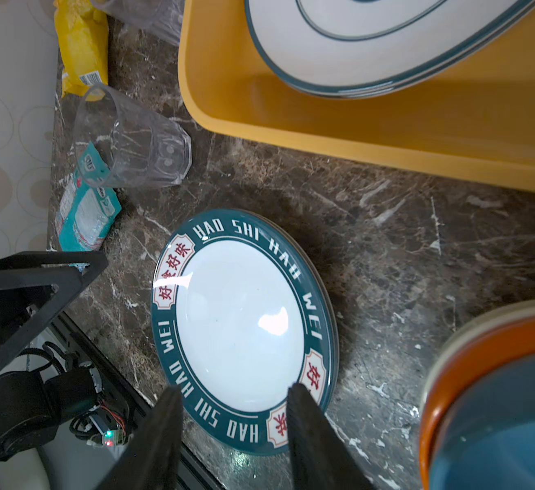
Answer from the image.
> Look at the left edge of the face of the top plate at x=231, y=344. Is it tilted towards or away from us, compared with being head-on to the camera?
Away
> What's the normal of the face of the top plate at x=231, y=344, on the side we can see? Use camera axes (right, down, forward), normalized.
x=-0.43, y=-0.03, z=-0.90
